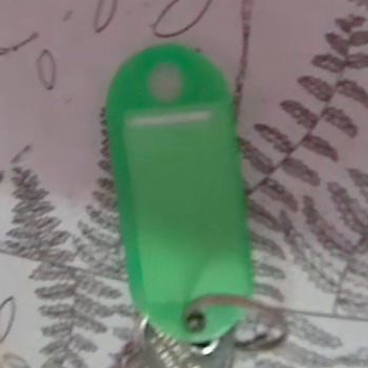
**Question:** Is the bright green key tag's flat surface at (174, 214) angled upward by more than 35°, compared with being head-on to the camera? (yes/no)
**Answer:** No

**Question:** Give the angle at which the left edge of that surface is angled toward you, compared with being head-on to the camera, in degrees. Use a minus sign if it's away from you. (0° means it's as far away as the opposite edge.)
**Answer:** -5

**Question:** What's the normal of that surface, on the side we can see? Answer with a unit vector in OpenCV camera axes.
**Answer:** (-0.07, 0.29, -0.95)

